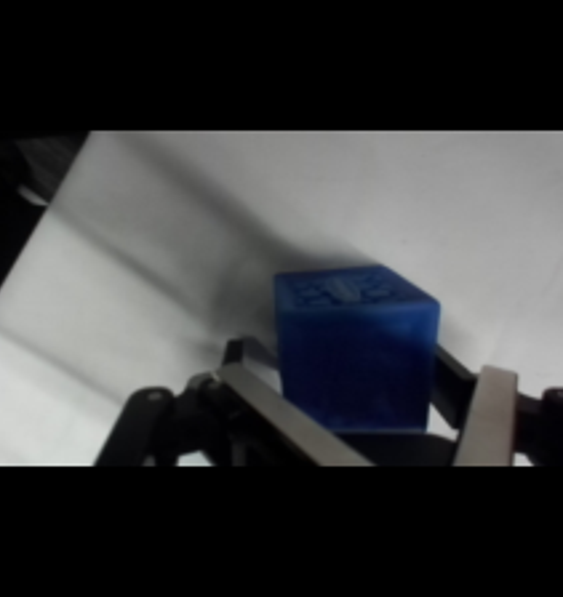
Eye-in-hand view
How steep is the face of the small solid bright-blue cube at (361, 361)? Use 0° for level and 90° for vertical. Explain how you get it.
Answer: Normal (right, down, forward): (0.05, 0.28, -0.96)
Up: (0.05, 0.30, -0.95)
Result: 2 deg
